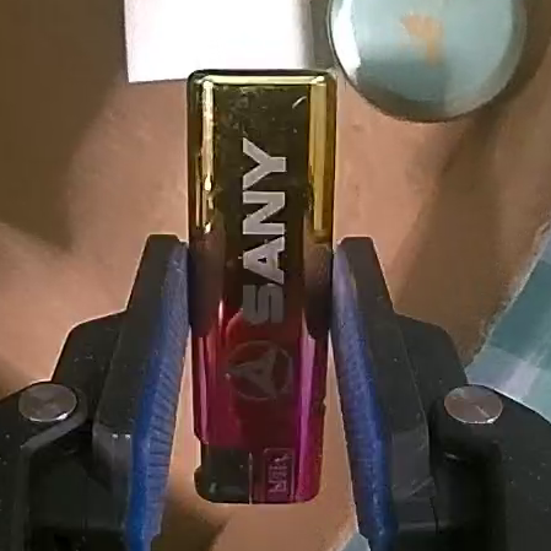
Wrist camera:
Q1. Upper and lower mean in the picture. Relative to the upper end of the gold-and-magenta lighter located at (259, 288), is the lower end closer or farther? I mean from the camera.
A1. farther

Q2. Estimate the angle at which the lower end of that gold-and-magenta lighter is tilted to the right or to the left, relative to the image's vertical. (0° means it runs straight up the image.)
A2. 1 deg right

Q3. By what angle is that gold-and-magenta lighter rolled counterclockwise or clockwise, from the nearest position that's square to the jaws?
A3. 2 deg CCW

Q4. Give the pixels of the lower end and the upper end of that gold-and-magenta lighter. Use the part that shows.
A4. (264, 503) and (253, 71)

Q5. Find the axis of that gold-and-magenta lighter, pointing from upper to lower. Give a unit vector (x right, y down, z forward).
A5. x=0.02, y=0.94, z=0.34

